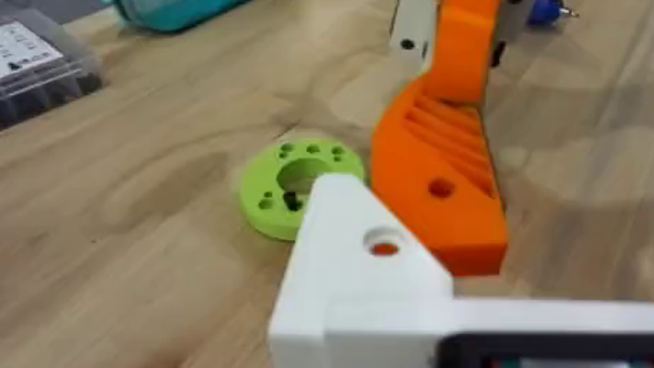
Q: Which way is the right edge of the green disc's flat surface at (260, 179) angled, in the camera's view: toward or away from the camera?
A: Toward
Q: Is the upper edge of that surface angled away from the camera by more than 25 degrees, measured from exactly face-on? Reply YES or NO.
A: YES
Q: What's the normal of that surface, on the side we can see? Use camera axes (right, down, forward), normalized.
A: x=-0.09, y=-0.71, z=-0.70
